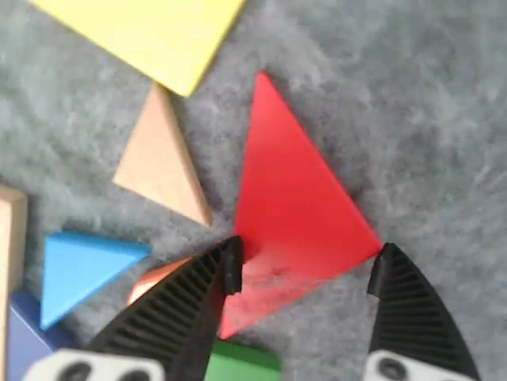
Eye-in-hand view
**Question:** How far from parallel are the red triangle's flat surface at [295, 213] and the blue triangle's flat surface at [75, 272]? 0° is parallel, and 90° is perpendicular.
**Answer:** 13°

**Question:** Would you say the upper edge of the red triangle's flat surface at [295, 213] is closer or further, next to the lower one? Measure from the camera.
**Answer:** closer

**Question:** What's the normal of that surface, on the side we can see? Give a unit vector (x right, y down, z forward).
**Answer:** (-0.16, 0.38, -0.91)

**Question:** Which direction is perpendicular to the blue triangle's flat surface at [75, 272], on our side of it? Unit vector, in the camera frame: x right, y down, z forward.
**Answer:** (0.00, 0.23, -0.97)

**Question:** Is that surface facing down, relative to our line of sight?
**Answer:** yes

